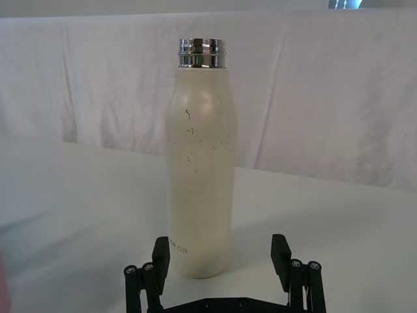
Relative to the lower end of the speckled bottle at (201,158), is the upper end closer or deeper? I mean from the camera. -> Closer.
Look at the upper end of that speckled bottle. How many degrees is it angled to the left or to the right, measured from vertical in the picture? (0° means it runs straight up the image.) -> 0°.
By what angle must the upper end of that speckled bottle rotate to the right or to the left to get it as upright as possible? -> Turn it right by 1°.
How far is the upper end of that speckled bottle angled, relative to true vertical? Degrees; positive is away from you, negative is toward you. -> 3
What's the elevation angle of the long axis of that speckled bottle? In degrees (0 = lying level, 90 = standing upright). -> 87°.
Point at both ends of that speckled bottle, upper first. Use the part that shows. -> (201,38) and (201,277)
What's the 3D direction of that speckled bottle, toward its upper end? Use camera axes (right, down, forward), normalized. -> [0.01, -0.96, -0.29]
